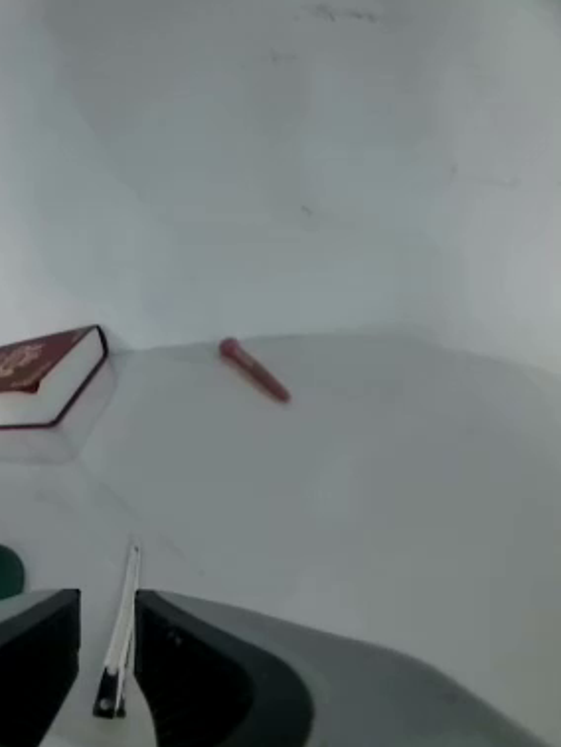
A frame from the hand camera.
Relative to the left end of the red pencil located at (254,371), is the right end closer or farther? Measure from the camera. closer
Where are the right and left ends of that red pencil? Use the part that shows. (288,401) and (220,342)
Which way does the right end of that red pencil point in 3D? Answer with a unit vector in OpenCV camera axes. [0.55, 0.45, -0.71]
